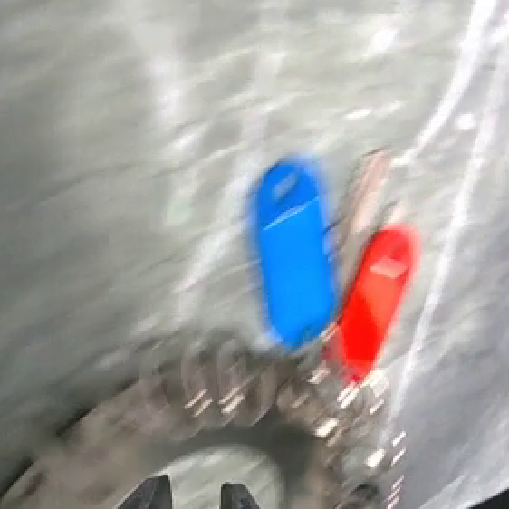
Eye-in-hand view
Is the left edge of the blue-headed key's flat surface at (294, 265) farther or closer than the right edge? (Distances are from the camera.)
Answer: closer
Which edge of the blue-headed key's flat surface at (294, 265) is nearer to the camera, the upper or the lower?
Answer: the upper edge
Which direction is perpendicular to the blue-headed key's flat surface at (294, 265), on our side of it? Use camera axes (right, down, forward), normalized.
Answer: [0.59, 0.25, -0.77]
